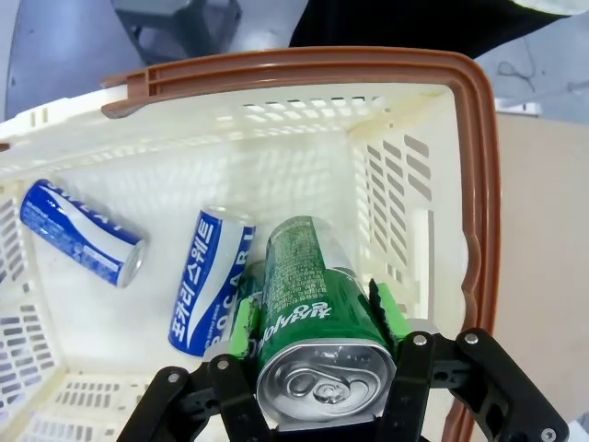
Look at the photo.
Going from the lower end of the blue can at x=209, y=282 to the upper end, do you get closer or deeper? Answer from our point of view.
Closer
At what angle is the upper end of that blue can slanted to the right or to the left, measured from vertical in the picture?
15° to the right
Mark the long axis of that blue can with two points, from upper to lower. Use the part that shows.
x=230, y=210 and x=191, y=354
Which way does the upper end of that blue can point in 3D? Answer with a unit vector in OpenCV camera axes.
(0.31, -0.94, -0.10)
